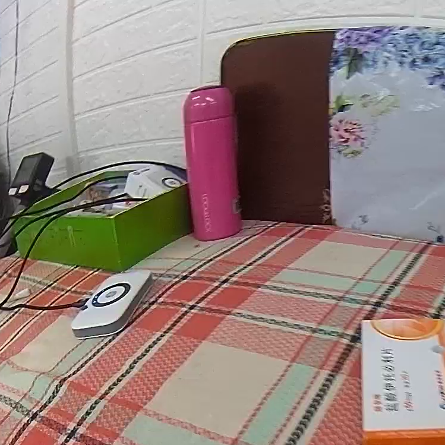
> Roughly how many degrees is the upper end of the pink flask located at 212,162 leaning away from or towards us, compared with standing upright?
4 degrees away from us.
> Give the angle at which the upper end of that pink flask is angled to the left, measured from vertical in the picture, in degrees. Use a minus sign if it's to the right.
3
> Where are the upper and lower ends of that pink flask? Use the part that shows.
209,86 and 218,238
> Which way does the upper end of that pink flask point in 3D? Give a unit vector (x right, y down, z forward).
(-0.13, -0.96, -0.25)
